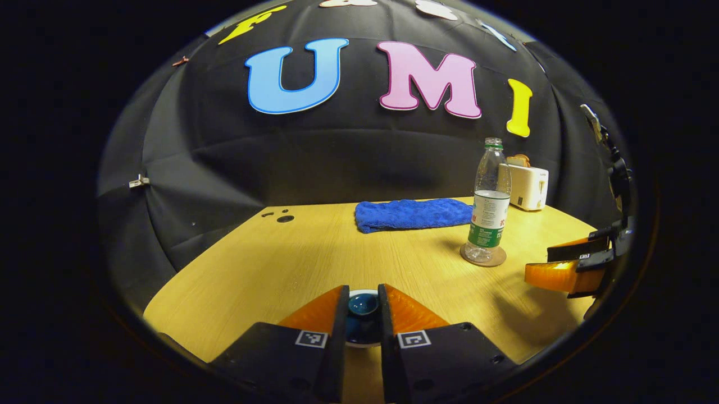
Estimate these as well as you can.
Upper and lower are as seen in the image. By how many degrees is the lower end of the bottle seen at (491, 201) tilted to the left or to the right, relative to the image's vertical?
7° left
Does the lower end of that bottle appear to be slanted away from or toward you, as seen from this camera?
Away
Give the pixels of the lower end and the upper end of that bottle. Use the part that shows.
(477, 263) and (492, 137)
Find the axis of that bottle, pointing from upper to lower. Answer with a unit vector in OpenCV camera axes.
x=0.01, y=0.98, z=0.20
